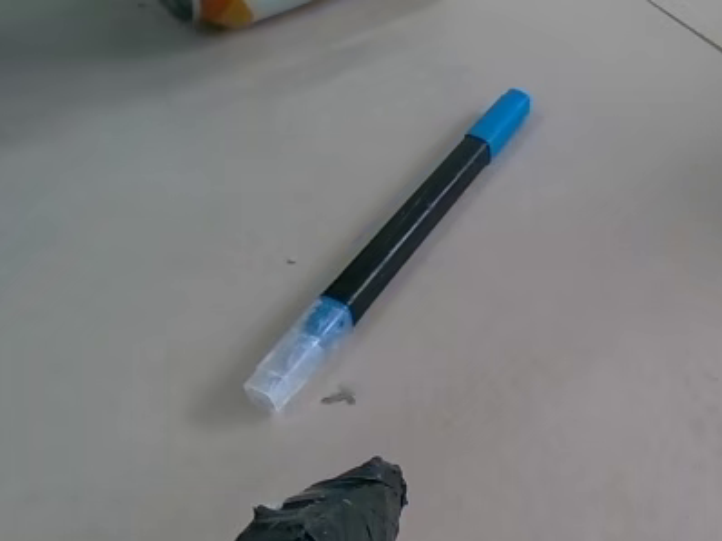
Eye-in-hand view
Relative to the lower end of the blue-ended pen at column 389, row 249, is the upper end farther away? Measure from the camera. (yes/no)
Yes
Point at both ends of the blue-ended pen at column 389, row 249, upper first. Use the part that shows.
column 524, row 92 and column 257, row 404
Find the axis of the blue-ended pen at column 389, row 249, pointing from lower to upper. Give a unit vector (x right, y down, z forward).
x=0.56, y=-0.65, z=0.51
